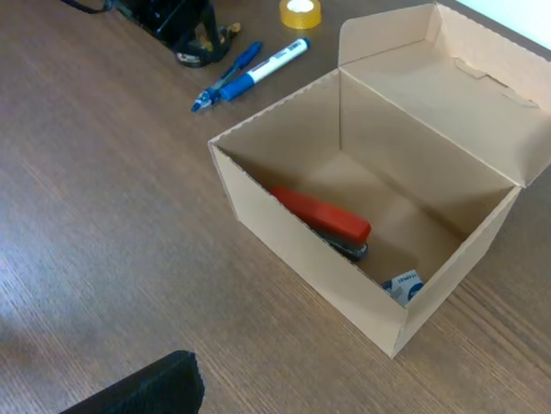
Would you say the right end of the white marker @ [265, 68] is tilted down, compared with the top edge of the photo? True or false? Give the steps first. Ends: right [308, 40]; left [222, 97]
Result: False
